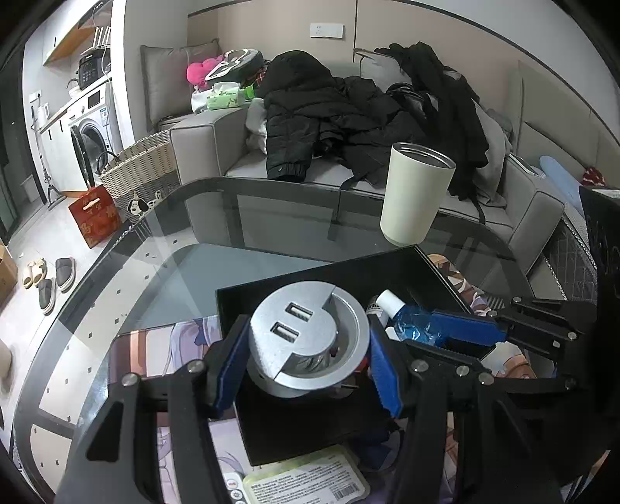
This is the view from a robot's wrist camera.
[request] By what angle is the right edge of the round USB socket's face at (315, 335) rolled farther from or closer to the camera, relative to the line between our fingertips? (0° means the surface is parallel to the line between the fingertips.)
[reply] 4 degrees closer to the camera
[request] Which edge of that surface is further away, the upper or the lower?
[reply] the upper edge
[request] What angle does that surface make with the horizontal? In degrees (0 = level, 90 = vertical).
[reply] 11 degrees
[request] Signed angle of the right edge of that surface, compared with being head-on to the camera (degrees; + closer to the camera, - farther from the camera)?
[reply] 2
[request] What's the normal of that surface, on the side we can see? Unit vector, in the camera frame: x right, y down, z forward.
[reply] x=-0.05, y=-0.66, z=-0.75
